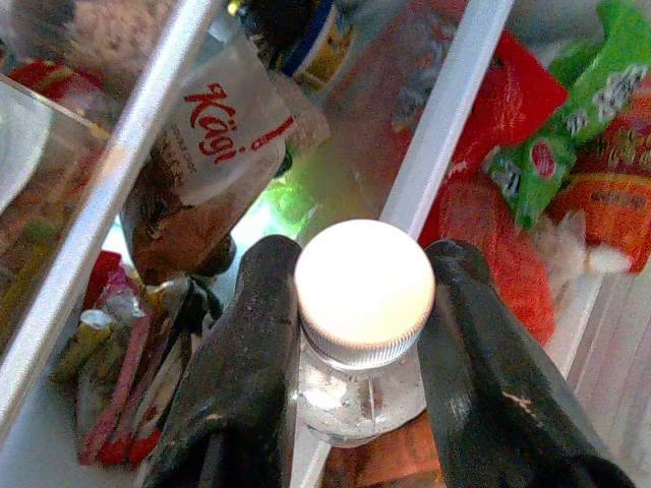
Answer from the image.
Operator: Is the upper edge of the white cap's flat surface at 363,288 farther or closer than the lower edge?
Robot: farther
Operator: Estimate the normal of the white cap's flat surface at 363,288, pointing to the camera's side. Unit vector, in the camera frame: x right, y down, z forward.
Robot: (-0.01, -0.44, -0.90)
